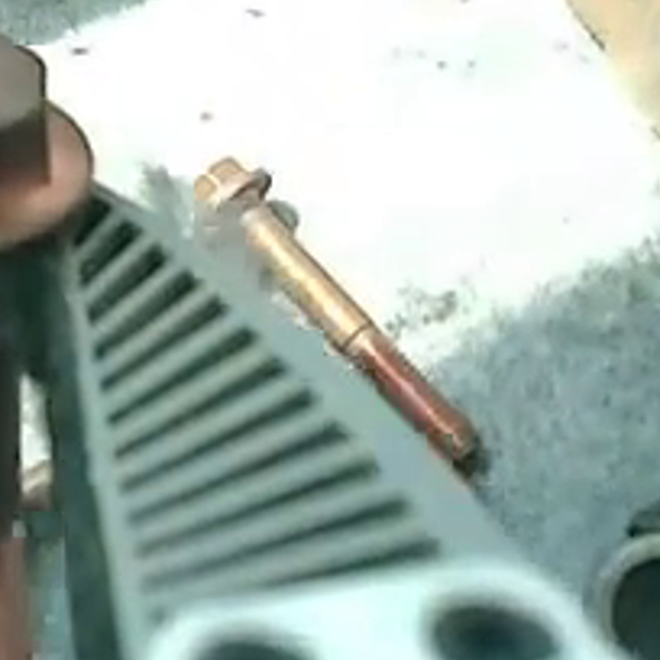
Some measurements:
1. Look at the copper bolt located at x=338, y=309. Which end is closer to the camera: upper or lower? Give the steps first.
Ends: lower x=480, y=460; upper x=207, y=170
Axis, upper to lower (right, down, forward): x=0.65, y=0.70, z=-0.29
Result: the lower end
